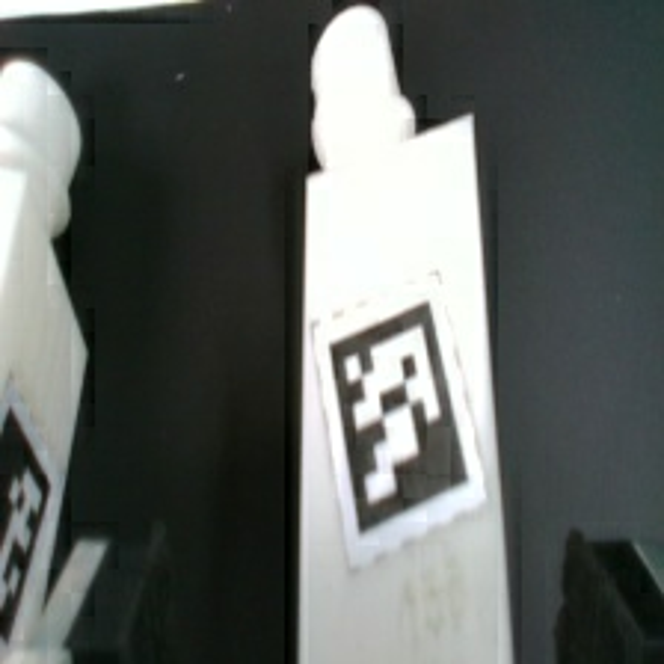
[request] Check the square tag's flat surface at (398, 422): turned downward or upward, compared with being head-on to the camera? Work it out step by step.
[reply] Normal (right, down, forward): x=0.02, y=-0.39, z=-0.92
Result: upward
